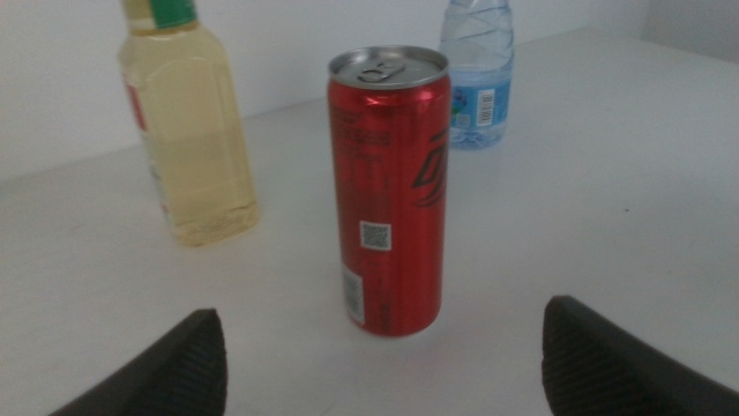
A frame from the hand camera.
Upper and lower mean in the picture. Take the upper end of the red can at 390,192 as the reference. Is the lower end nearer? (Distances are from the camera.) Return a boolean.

False

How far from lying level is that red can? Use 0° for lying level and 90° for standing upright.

85°

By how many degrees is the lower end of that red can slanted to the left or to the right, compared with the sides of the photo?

1° to the right

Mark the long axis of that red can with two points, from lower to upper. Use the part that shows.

392,335 and 389,46

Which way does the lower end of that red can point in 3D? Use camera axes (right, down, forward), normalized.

(0.03, 0.80, 0.59)

